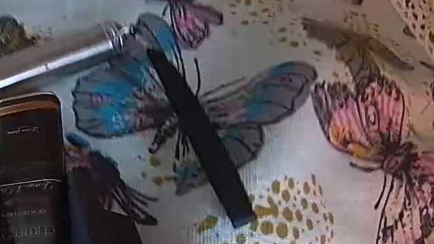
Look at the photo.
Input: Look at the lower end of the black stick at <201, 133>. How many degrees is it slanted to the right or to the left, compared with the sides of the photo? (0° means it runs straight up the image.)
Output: Right by 28 degrees
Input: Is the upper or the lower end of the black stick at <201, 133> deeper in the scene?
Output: Upper
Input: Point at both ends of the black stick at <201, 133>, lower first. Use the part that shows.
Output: <246, 224> and <150, 45>
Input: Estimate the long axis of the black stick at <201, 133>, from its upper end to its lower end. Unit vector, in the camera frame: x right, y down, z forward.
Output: x=0.44, y=0.71, z=-0.55
